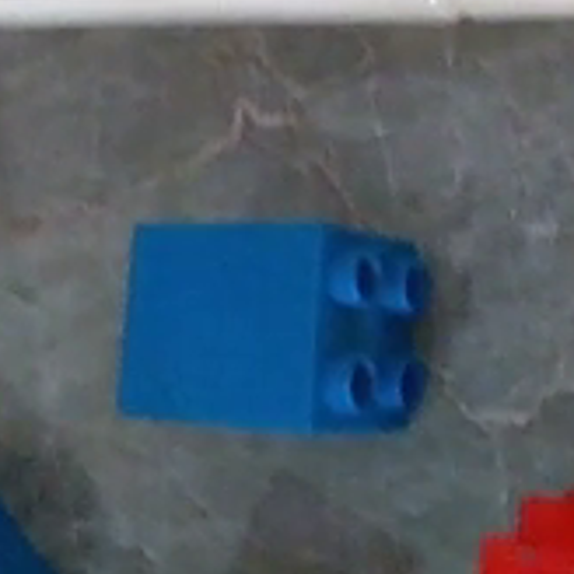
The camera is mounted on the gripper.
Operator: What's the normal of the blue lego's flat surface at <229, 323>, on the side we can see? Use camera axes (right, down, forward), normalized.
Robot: x=-0.55, y=-0.09, z=-0.83
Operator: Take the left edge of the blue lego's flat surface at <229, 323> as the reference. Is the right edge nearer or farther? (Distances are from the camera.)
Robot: Nearer
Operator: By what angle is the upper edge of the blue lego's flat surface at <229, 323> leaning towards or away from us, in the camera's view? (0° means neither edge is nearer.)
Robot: Away by 5°
